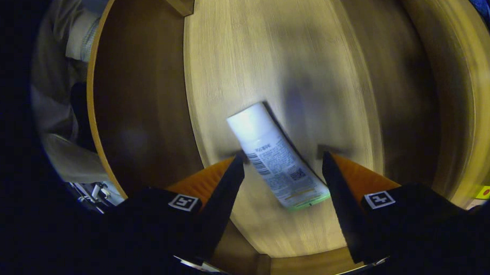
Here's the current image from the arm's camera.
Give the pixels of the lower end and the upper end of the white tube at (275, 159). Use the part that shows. (312, 206) and (242, 109)
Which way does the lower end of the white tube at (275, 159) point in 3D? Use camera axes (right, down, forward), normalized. x=0.49, y=0.87, z=0.06
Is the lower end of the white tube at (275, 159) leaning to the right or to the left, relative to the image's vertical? To the right
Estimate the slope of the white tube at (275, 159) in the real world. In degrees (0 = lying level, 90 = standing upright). 0 deg
